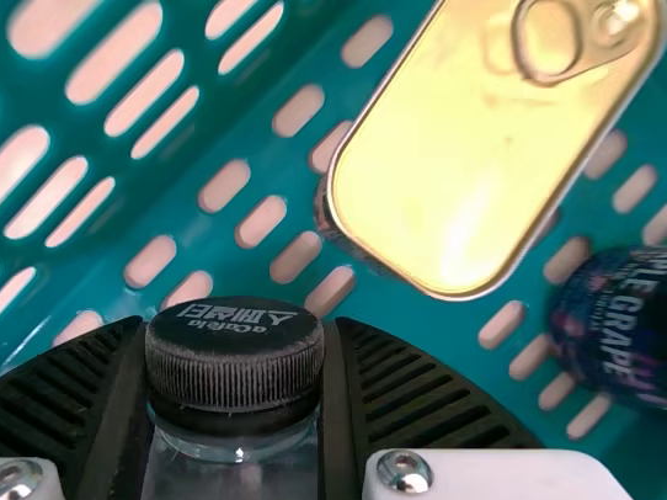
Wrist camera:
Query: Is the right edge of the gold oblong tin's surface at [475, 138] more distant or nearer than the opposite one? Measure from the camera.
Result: More distant
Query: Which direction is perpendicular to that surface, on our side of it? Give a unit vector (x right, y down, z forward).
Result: (0.20, 0.00, -0.98)
